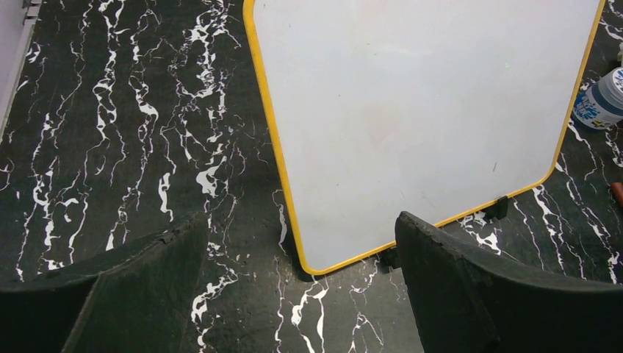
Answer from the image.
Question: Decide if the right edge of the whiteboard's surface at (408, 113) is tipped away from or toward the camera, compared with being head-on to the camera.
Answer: Away from the camera

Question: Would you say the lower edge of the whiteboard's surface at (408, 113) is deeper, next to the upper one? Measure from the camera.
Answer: Yes

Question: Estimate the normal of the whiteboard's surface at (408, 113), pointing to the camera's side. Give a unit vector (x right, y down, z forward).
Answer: [0.36, 0.44, -0.82]

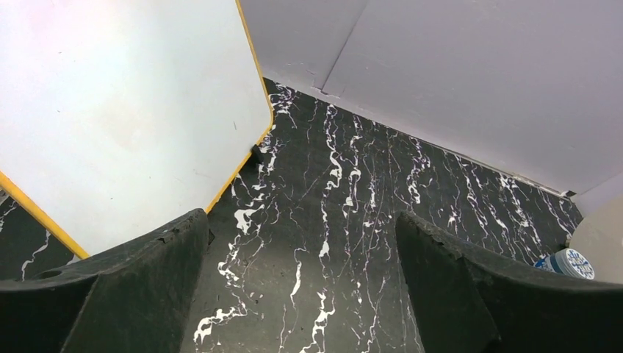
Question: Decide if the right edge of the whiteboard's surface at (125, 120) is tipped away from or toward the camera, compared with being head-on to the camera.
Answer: Away from the camera

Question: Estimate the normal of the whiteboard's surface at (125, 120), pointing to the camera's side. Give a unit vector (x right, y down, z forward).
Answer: [0.92, 0.05, -0.39]

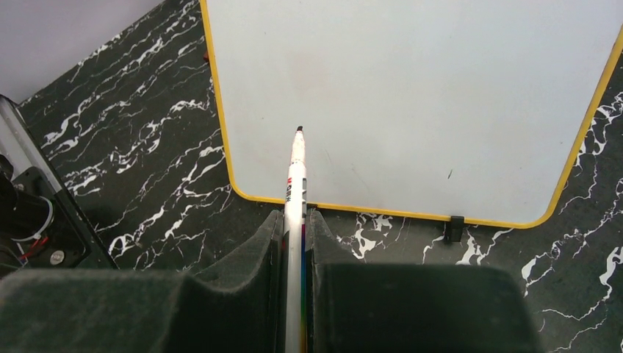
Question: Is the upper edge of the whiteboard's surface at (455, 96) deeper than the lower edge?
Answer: No

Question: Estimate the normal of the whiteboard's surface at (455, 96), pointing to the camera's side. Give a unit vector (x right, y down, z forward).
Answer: [-0.23, 0.46, -0.86]

